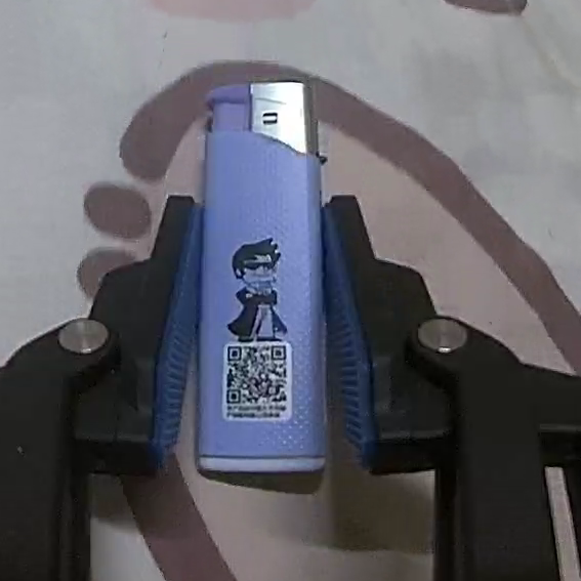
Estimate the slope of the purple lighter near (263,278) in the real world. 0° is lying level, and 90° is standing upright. 1 deg
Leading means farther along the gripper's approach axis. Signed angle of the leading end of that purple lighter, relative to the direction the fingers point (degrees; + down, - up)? -39
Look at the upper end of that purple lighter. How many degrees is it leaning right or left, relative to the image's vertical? 0 deg
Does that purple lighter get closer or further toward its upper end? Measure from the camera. further
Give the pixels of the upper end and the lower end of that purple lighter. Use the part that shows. (262,82) and (263,472)
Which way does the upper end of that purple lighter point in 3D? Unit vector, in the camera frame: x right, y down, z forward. (-0.02, -0.97, 0.25)
